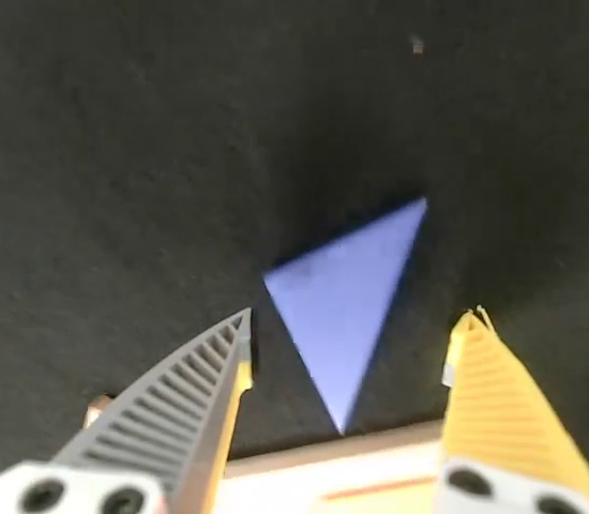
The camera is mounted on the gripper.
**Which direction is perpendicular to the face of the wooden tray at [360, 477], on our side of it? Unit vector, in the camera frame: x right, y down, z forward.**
x=-0.18, y=0.33, z=-0.92

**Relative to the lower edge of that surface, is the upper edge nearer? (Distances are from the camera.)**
yep

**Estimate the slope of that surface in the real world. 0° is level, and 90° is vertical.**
0 deg

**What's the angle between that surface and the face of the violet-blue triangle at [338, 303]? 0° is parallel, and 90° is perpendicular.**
1 deg

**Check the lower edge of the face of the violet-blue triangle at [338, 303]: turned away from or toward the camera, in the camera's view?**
away

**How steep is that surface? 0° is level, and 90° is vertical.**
1 deg

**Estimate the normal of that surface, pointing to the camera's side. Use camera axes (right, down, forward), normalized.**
x=-0.16, y=0.34, z=-0.93

